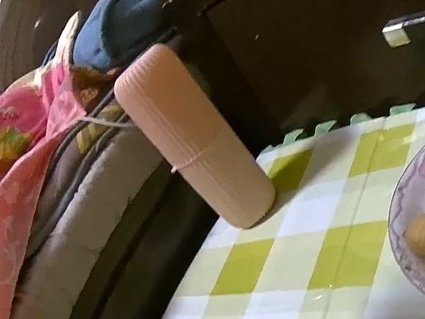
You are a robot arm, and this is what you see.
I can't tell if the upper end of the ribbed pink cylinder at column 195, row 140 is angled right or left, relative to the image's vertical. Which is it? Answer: Left.
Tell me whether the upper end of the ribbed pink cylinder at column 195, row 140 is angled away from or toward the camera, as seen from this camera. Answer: Toward.
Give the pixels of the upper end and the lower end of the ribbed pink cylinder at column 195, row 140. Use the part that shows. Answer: column 133, row 62 and column 261, row 218
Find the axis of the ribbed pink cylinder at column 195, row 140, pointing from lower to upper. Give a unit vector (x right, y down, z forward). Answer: (-0.63, -0.70, -0.34)
